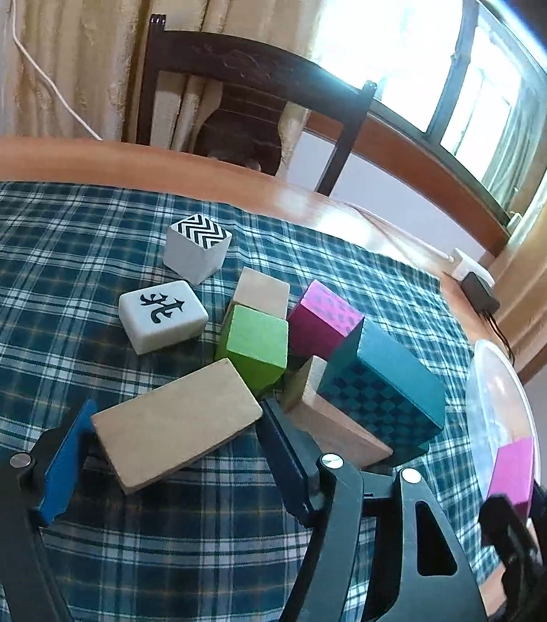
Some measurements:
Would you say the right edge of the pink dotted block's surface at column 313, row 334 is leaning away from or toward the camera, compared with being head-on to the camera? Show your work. Normal (right, down, forward): [-0.37, 0.49, -0.78]
Result: toward
